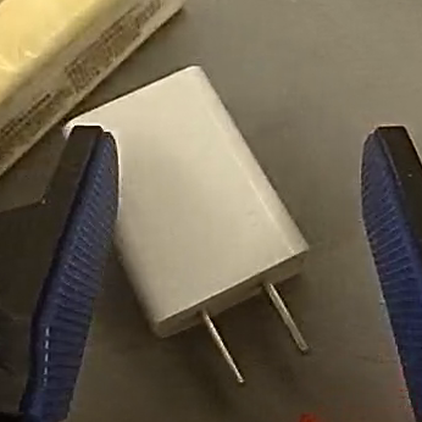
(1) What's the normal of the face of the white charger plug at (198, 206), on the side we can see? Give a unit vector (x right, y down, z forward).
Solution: [-0.08, -0.25, -0.96]
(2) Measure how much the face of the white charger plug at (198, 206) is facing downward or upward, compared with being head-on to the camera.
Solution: up by 15°
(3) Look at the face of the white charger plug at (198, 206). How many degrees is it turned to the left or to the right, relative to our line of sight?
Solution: left by 6°
